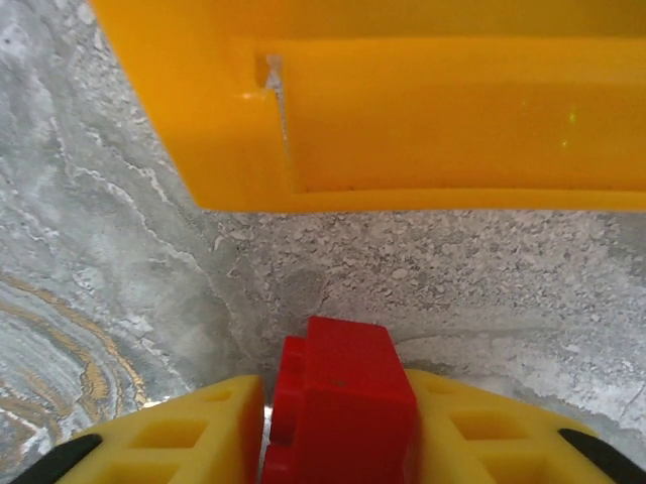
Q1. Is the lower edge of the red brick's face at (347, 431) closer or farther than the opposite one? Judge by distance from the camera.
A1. Farther.

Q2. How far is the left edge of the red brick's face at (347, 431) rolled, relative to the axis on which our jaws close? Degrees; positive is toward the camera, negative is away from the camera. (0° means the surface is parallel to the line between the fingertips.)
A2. -1

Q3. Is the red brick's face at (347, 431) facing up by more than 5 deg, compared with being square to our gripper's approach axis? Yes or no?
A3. Yes.

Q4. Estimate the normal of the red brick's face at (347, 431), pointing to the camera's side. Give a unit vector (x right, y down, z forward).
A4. x=-0.03, y=0.15, z=-0.99

